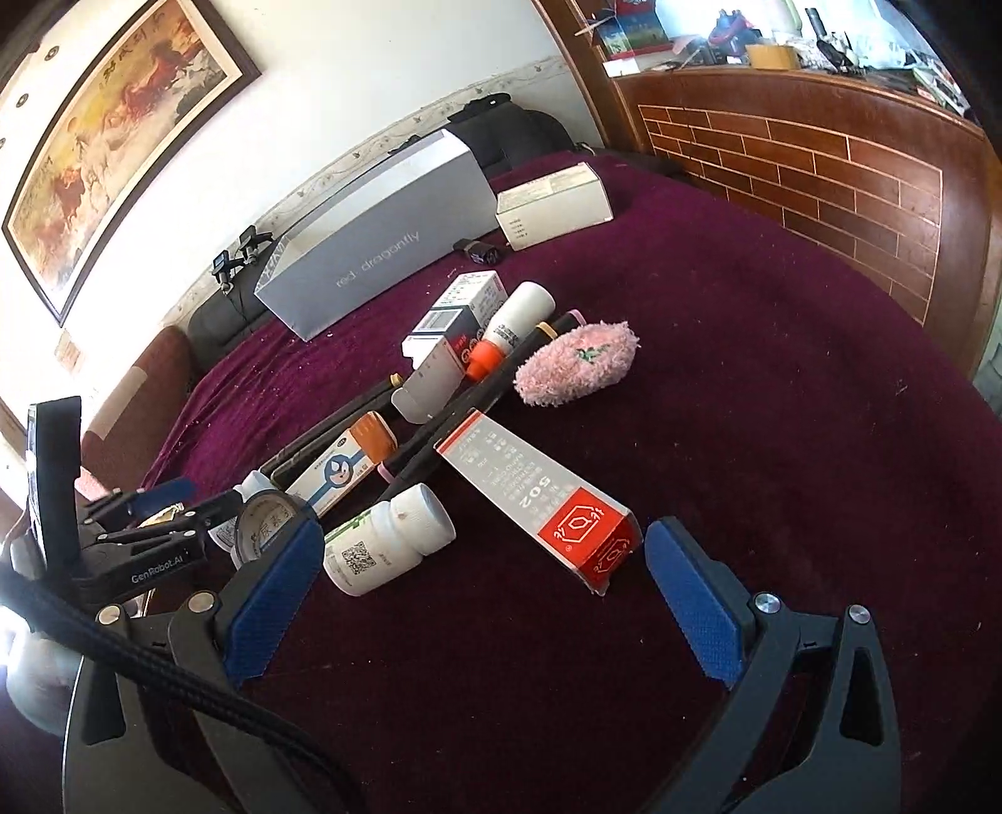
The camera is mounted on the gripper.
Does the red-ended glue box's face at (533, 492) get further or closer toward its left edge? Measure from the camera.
Further

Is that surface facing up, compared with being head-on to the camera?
Yes

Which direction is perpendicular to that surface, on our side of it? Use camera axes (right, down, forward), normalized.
(-0.41, -0.62, -0.66)

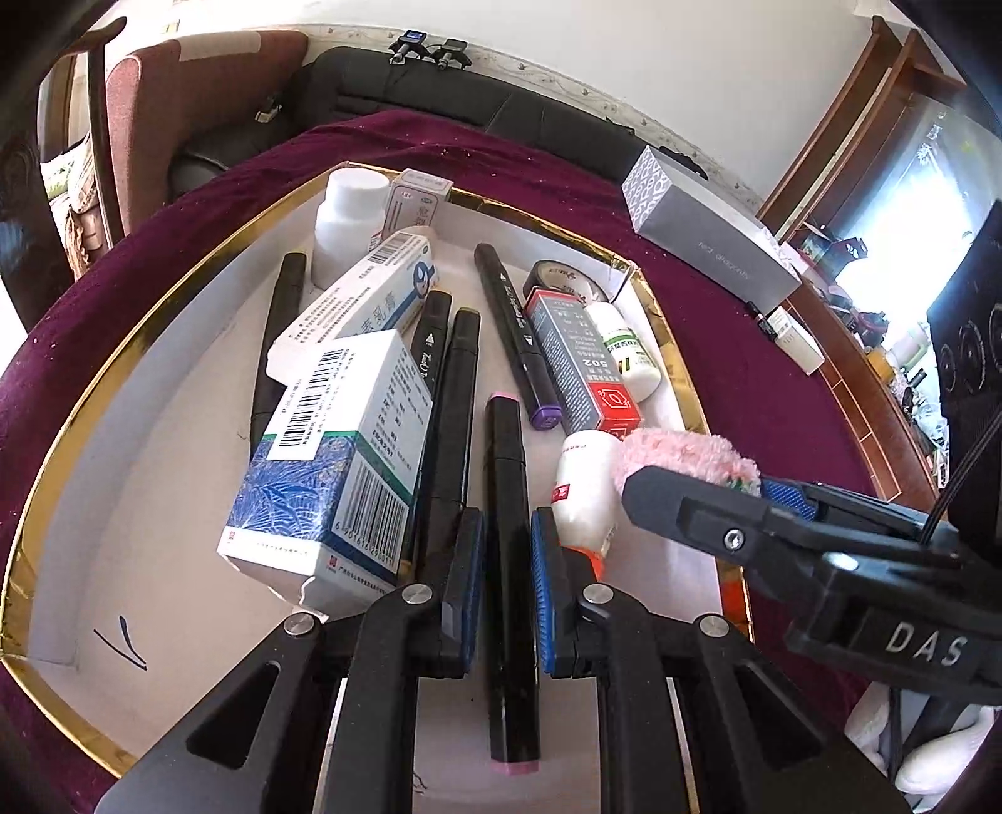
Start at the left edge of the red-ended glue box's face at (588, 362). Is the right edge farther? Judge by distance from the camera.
Yes

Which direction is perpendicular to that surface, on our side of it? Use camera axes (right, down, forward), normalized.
(0.34, -0.60, -0.73)

